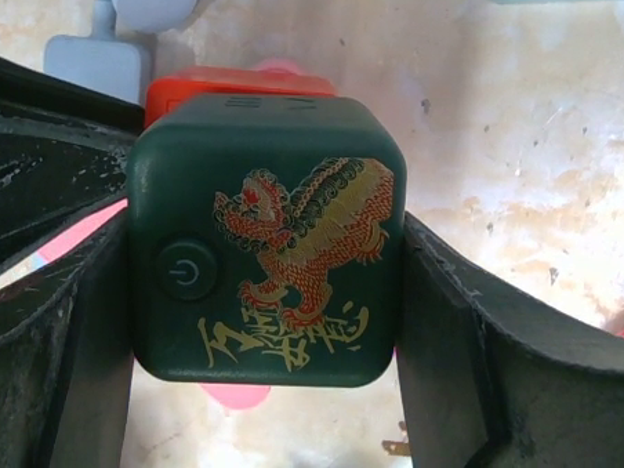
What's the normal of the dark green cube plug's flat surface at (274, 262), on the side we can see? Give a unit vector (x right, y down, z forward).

x=0.07, y=0.34, z=-0.94

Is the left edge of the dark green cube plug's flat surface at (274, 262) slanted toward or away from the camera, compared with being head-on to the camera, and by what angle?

Toward by 1 degree

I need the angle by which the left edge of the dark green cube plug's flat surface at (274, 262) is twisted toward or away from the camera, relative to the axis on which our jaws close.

Toward by 1 degree

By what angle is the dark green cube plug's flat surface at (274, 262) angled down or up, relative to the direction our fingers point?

Up by 39 degrees

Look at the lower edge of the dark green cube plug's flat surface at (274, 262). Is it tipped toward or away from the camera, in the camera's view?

Away

